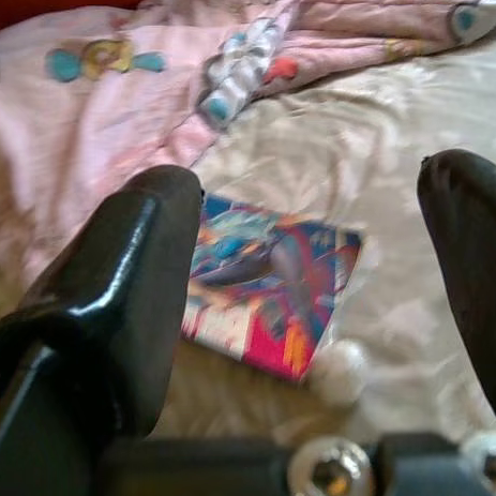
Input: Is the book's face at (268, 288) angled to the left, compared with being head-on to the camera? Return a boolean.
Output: true
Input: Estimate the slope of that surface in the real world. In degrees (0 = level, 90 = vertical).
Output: 4 degrees
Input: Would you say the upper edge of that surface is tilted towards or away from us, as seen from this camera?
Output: away from us
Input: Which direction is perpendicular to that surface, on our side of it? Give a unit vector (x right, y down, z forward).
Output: [-0.18, -0.60, -0.78]
